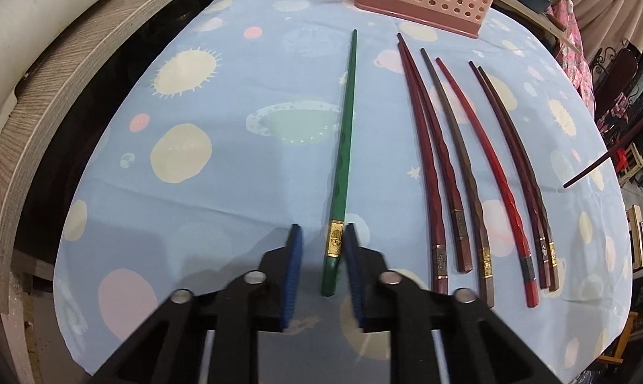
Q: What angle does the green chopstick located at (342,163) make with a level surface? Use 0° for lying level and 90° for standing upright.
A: 0°
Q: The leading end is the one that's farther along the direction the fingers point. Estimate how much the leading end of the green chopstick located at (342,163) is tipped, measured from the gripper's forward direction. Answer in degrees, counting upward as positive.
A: 45
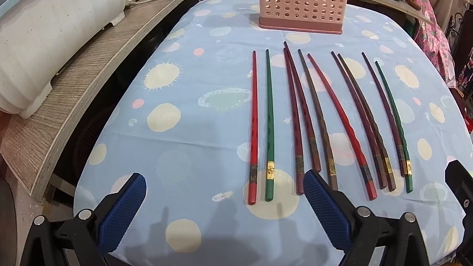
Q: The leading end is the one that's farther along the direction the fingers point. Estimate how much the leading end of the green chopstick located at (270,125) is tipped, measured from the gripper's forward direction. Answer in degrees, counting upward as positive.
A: 37
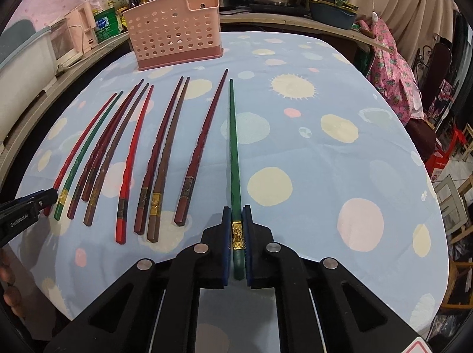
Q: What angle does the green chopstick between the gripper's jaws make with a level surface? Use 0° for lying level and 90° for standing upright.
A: 3°
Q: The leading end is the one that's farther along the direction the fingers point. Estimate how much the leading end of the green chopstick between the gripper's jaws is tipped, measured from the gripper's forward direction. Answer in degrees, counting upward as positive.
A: 37
